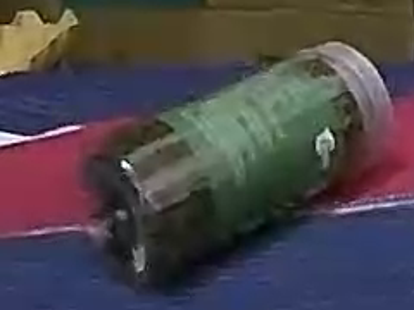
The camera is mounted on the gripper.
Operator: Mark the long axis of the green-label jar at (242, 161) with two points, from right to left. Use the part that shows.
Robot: (386, 85) and (101, 240)
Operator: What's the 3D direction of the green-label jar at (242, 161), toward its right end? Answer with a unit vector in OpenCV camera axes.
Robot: (0.76, -0.38, 0.53)
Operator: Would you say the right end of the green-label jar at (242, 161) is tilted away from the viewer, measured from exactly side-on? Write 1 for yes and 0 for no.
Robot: 1
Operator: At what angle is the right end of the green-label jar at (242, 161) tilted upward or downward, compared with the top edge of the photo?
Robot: upward by 29 degrees
